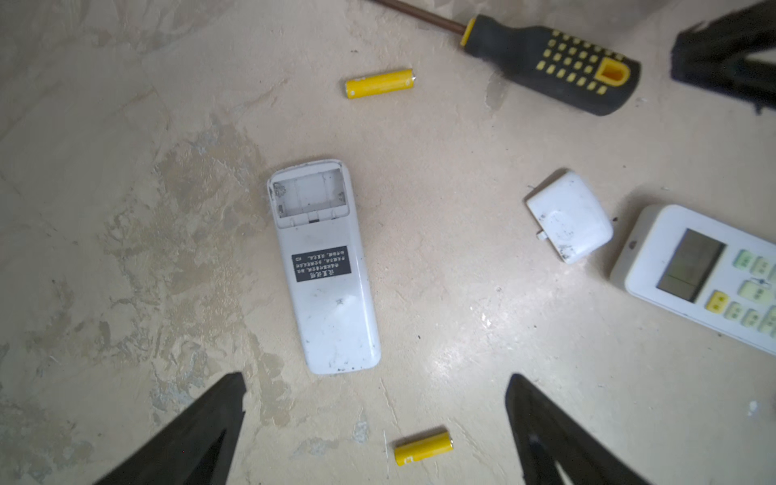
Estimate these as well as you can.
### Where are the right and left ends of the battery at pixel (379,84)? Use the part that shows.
(414,77) and (345,91)

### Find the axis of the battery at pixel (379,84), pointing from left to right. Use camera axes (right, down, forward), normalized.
x=0.99, y=-0.13, z=-0.04

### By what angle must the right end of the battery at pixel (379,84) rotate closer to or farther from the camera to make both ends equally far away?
0 degrees

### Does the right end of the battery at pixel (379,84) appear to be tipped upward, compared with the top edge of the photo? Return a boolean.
true

